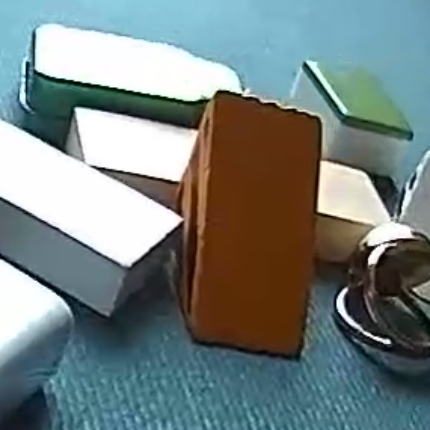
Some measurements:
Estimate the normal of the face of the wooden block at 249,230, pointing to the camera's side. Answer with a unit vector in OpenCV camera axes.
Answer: (0.37, -0.13, -0.92)
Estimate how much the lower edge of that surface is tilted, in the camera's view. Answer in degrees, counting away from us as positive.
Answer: -7
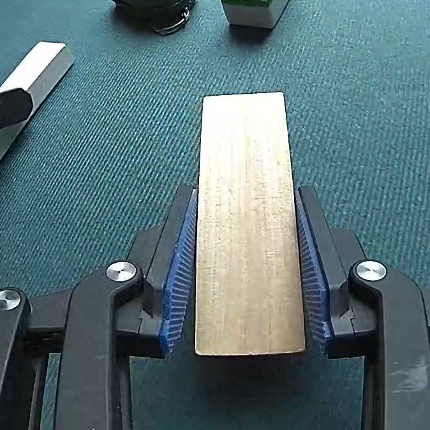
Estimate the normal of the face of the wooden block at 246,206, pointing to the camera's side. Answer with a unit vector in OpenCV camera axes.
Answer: (-0.13, -0.38, -0.91)
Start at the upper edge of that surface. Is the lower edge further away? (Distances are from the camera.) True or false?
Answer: false
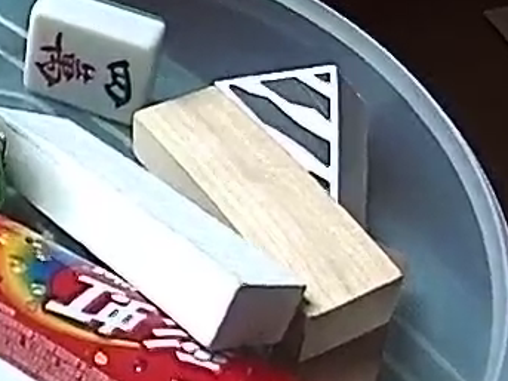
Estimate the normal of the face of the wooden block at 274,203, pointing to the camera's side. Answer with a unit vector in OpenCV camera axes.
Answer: (0.08, -0.79, -0.61)
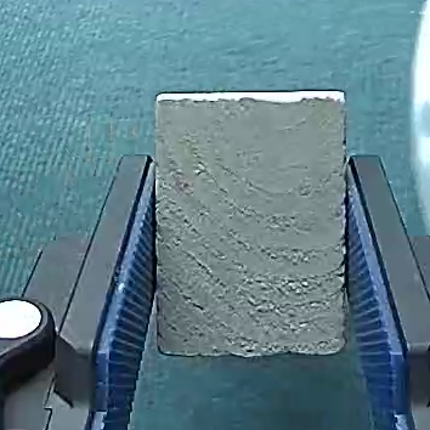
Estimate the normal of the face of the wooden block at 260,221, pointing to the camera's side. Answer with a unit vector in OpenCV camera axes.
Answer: (-0.11, 0.15, -0.98)
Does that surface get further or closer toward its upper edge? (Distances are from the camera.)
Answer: closer
